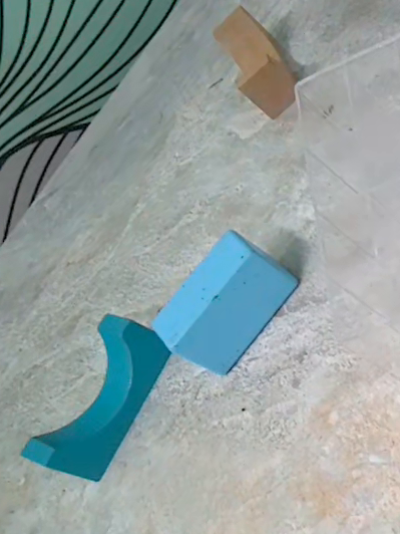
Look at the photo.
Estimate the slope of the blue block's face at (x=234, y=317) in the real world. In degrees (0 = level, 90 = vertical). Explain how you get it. Normal (right, down, forward): (-0.23, 0.28, -0.93)
Up: (-0.78, -0.38, -0.49)
Result: 58°
